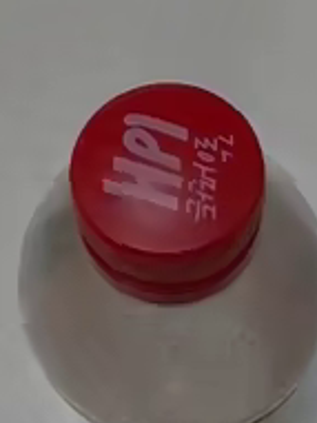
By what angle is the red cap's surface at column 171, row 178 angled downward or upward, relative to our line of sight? 22° upward
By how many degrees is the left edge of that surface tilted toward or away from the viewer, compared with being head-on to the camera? 2° away from the viewer
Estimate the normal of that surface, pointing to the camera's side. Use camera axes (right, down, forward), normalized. (-0.05, -0.34, -0.94)
